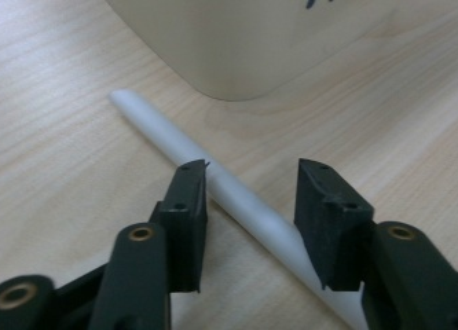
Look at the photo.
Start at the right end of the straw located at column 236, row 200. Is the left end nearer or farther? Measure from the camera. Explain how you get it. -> Ends: left column 117, row 85; right column 369, row 327
Axis, right to left (right, down, forward): (-0.69, -0.64, 0.35)
Result: farther
